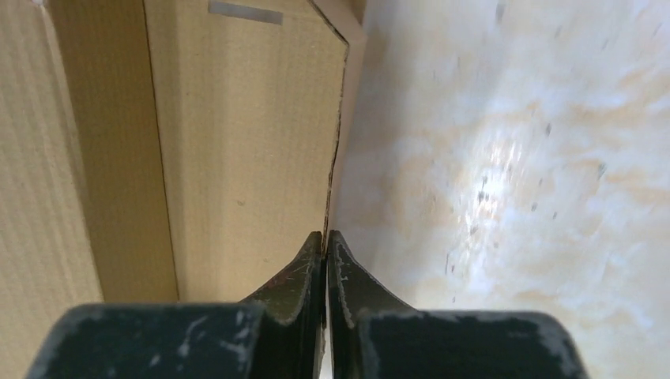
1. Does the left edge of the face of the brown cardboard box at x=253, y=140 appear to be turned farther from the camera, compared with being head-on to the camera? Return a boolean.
True
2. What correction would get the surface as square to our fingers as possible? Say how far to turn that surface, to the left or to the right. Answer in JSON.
{"turn": "right", "degrees": 10}
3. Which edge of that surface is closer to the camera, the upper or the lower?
The upper edge
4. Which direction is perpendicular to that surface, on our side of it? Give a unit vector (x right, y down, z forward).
[-0.13, 0.30, -0.94]
